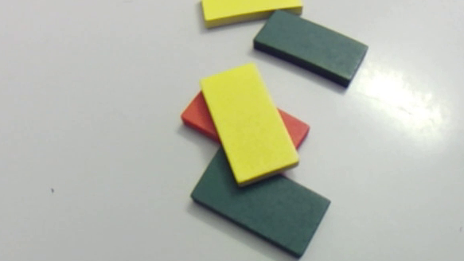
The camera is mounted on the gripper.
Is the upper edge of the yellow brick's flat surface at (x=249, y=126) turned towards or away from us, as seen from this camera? Away
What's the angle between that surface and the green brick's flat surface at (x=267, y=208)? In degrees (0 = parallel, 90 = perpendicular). 1°
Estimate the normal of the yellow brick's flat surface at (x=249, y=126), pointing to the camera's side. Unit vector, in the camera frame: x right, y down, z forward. [-0.09, -0.42, -0.90]
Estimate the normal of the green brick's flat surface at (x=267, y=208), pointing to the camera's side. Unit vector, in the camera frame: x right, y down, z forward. [-0.08, -0.42, -0.90]
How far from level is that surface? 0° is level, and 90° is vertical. 1°
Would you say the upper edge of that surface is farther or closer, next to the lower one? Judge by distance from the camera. Farther
